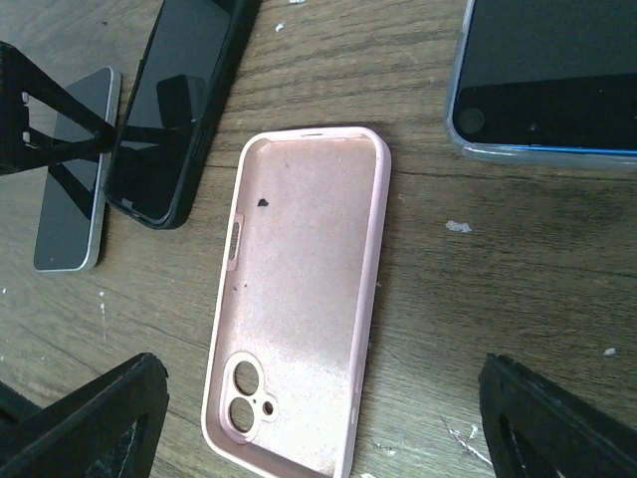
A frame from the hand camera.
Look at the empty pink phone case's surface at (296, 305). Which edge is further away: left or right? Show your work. Normal (right, down, forward): [-0.50, -0.12, -0.86]
Result: left
